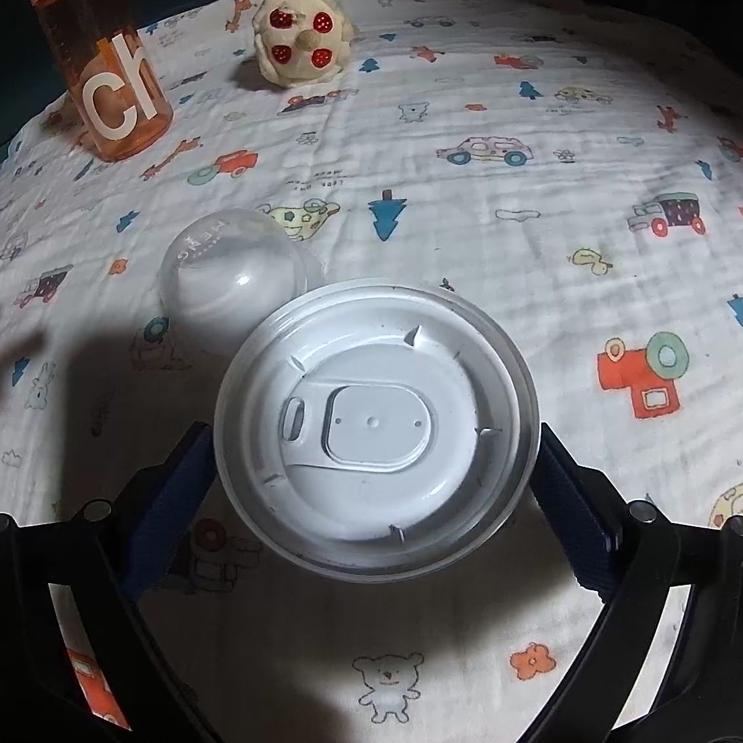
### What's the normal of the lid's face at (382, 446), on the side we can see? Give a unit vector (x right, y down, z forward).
x=-0.07, y=-0.44, z=-0.90

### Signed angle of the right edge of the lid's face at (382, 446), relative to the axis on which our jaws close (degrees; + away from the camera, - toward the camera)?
-5

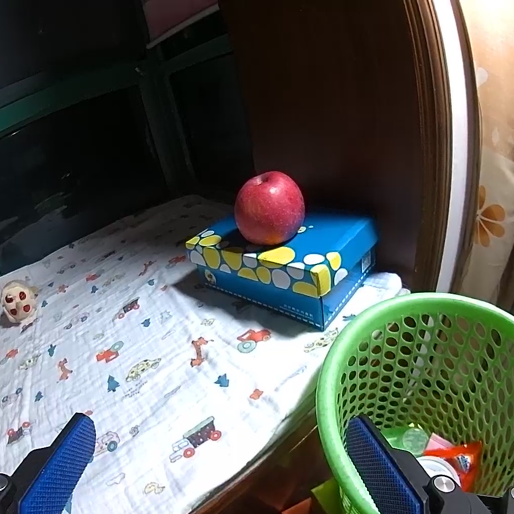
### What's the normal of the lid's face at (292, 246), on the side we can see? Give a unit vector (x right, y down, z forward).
x=-0.22, y=-0.85, z=-0.47

